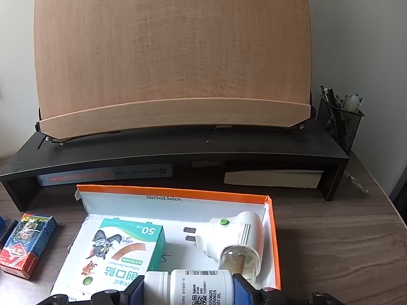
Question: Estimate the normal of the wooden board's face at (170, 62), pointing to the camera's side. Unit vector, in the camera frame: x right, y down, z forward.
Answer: x=0.04, y=0.28, z=-0.96

